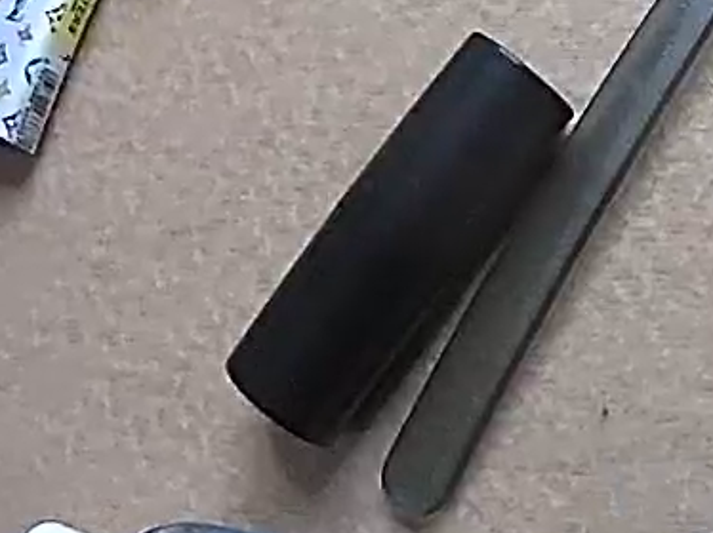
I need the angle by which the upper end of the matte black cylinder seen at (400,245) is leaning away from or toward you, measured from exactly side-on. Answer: 7 deg toward
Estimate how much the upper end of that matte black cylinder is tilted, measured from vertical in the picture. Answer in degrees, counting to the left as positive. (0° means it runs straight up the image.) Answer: -37
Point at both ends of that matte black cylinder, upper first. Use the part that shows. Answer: (535,72) and (273,423)
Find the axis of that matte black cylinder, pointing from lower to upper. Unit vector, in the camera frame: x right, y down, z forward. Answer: (0.60, -0.78, -0.16)
